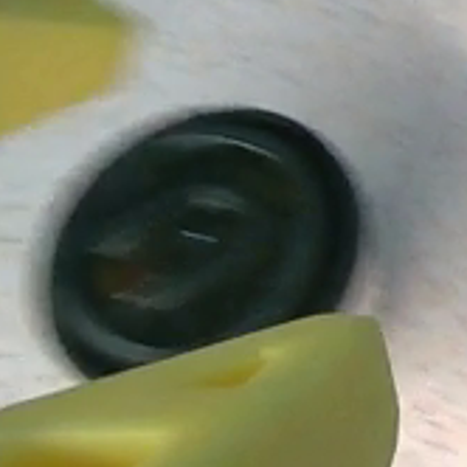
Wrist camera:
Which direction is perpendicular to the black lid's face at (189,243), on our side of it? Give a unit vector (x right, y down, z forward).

x=-0.34, y=-0.24, z=-0.91

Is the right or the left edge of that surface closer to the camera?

The right edge.

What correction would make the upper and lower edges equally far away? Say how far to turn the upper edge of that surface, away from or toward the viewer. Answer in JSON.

{"turn": "toward", "degrees": 15}

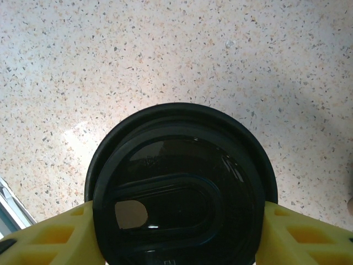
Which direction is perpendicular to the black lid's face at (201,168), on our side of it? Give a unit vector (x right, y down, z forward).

x=-0.10, y=0.03, z=-0.99

